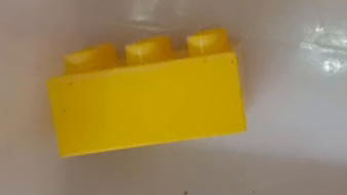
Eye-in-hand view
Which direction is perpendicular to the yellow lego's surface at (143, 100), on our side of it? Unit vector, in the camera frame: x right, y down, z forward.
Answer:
(-0.12, 0.13, -0.98)
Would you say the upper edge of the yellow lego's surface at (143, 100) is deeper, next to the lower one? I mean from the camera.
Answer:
no
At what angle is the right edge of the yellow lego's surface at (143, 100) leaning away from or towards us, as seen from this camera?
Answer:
towards by 10°
